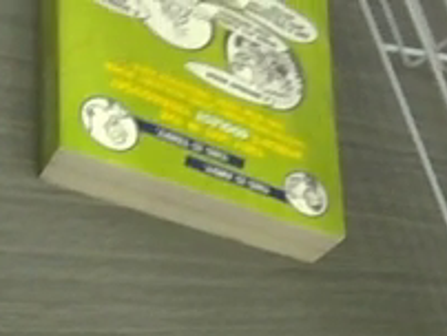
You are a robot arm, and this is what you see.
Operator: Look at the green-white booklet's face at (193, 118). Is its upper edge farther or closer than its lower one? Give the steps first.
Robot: Normal (right, down, forward): [0.48, -0.51, -0.72]
Result: farther
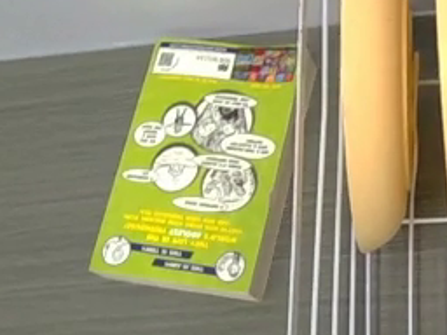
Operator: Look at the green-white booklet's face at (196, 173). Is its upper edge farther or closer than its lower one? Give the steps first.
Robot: Normal (right, down, forward): [-0.39, -0.39, -0.84]
Result: farther
